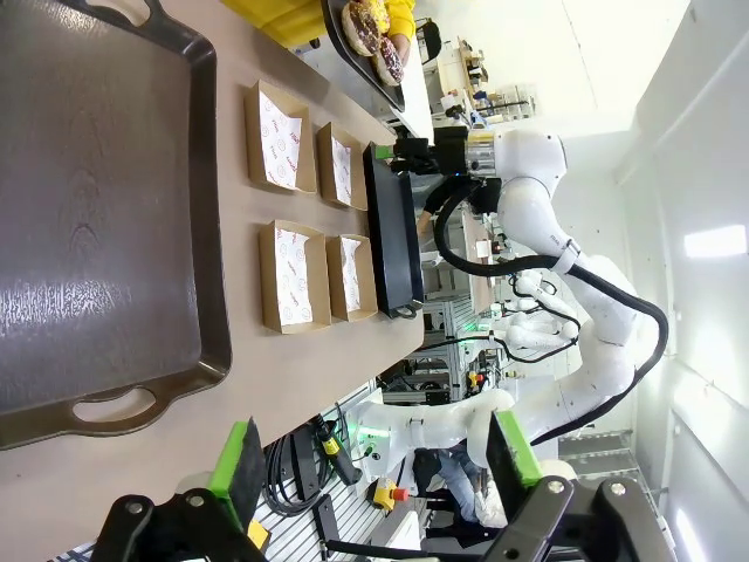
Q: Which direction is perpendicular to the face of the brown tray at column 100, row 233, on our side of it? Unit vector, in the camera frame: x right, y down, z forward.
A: x=0.92, y=-0.10, z=-0.38
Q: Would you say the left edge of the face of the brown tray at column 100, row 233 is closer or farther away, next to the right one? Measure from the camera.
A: Closer.
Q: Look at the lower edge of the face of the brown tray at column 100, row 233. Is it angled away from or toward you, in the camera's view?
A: Toward.
